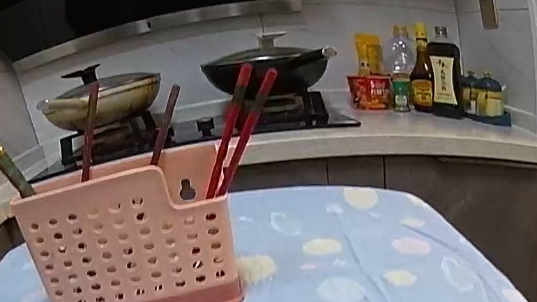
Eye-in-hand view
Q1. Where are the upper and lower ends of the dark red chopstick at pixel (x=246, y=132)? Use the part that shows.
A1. (x=274, y=67) and (x=219, y=197)

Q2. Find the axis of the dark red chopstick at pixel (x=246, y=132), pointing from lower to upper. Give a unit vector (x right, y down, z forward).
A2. (0.39, -0.91, -0.15)

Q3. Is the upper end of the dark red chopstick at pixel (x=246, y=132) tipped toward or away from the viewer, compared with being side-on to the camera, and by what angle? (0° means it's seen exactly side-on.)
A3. toward the viewer by 8°

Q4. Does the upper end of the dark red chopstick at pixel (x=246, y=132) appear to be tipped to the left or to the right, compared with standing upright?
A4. to the right

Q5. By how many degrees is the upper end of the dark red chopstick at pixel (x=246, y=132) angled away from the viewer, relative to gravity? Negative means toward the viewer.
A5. 0

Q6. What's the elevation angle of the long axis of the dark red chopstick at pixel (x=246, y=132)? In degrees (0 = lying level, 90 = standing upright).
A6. 60°

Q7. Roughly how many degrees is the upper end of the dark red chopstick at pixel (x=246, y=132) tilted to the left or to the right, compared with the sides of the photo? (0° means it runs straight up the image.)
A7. to the right by 23°

